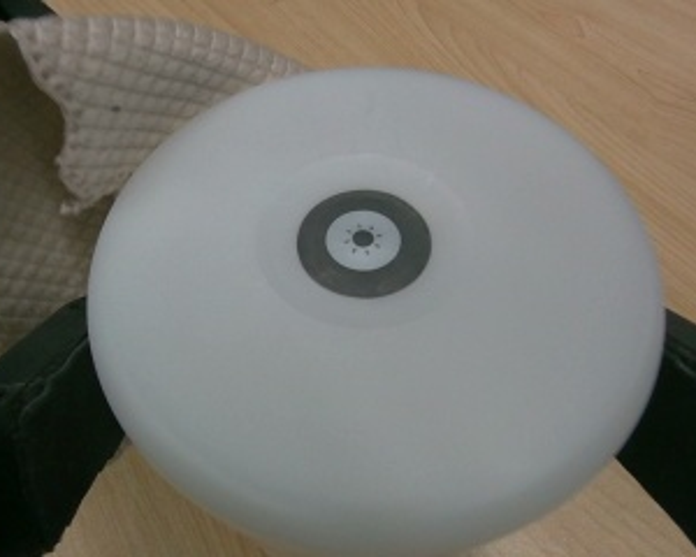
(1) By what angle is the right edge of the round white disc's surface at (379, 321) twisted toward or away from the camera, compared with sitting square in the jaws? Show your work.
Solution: Normal (right, down, forward): [0.05, -0.45, -0.89]
Line between the fingertips: [1.00, 0.01, 0.08]
Result: Toward the camera by 1°.
